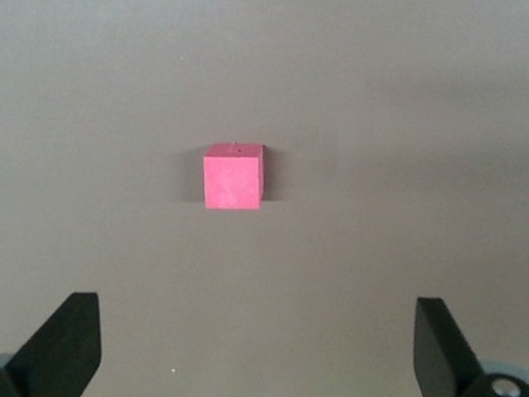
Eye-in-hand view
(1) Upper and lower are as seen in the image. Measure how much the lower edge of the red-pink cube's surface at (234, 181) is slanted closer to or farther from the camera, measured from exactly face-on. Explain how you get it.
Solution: Normal (right, down, forward): x=-0.11, y=0.33, z=-0.94
Result: 18 deg farther
